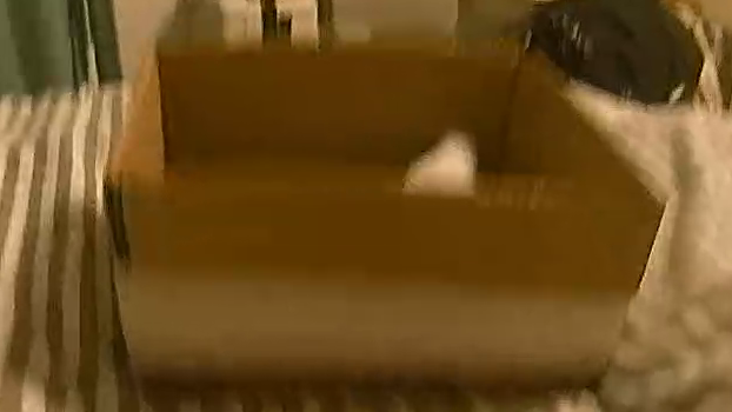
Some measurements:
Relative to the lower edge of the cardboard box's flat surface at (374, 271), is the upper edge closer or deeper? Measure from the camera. closer
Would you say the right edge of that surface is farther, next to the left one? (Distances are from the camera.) yep
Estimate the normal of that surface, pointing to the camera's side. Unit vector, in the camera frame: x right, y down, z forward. (0.15, 0.45, -0.88)
